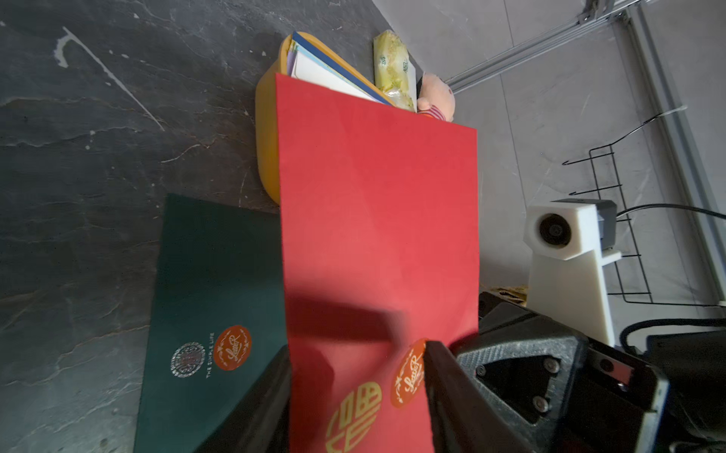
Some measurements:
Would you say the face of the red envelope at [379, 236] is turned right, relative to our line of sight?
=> yes
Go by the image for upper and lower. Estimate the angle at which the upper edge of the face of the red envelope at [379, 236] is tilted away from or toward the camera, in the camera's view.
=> 4° toward
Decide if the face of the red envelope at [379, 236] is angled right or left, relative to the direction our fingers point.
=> right
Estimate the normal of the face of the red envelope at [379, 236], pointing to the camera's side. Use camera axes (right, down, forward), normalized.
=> [0.52, 0.03, -0.85]
